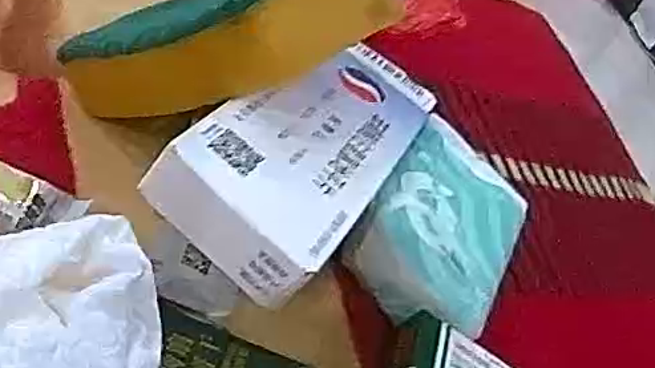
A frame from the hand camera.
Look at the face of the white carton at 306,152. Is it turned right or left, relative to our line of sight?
right
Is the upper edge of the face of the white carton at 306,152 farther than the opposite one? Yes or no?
yes
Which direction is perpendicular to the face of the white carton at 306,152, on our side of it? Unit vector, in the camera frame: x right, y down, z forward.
[0.56, -0.64, -0.53]
